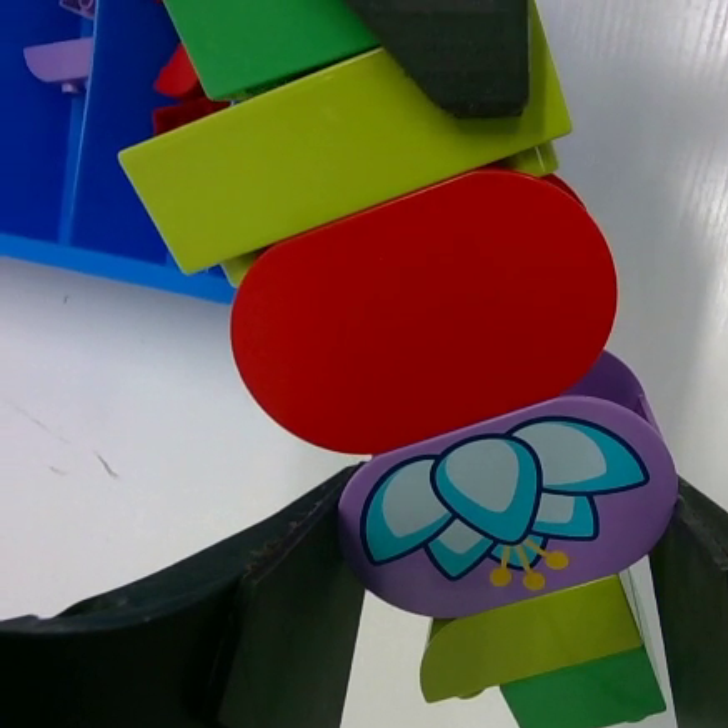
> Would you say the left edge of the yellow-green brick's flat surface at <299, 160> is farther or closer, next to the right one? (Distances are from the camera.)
Farther.
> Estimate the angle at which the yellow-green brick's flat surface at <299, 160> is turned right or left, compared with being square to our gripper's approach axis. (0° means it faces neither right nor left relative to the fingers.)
Right by 2 deg.
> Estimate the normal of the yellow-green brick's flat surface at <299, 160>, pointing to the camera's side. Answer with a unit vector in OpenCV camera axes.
(-0.19, 0.38, -0.91)
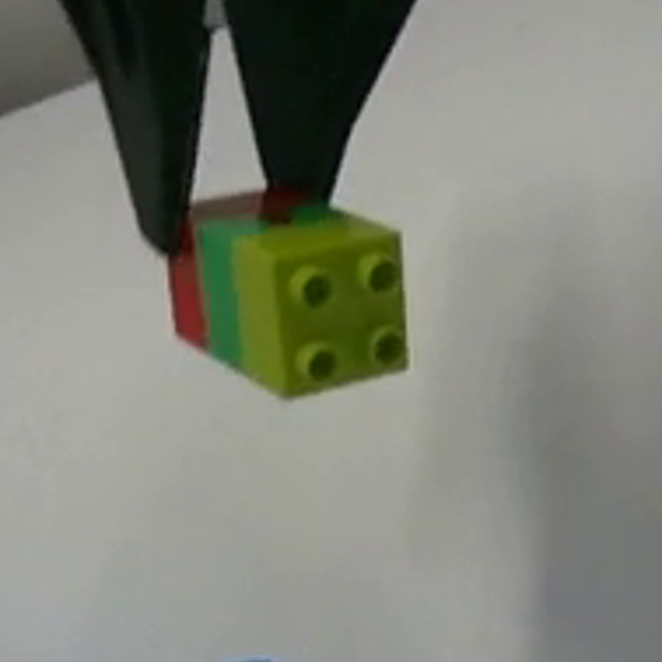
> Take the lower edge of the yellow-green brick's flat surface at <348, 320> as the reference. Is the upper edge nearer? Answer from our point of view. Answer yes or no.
Yes.
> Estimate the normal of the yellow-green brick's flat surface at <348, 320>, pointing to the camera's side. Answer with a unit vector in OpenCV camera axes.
(0.48, 0.30, -0.83)
